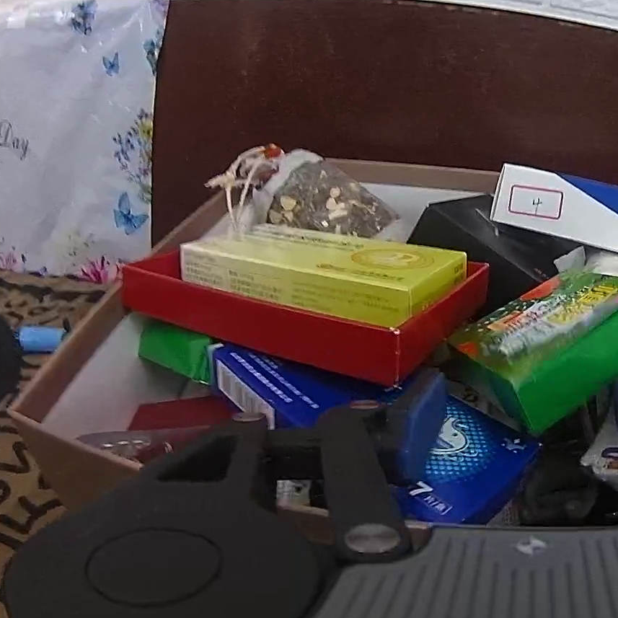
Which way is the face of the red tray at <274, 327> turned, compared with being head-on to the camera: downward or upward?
down

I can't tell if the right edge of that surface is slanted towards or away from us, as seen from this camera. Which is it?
towards

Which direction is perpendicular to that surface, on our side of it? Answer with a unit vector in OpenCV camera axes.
[-0.56, 0.24, -0.80]

